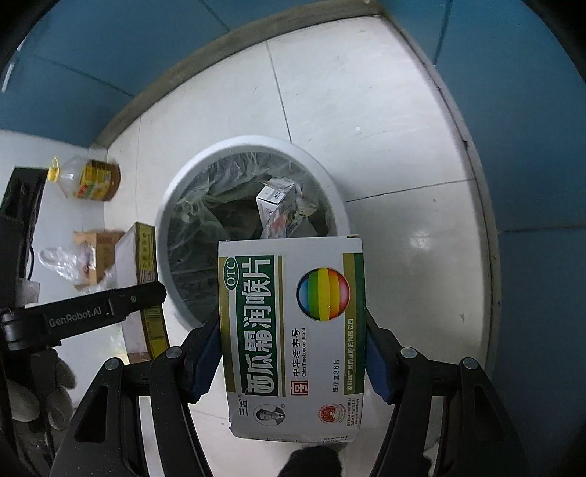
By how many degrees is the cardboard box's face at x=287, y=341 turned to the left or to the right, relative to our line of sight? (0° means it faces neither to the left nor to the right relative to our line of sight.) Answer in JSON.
{"direction": "left", "degrees": 4}
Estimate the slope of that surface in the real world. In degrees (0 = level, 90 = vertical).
22°
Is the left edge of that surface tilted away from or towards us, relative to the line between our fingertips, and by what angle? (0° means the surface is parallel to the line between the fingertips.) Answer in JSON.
{"direction": "away", "degrees": 3}
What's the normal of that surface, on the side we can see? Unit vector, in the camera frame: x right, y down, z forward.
[-0.05, -0.23, -0.97]
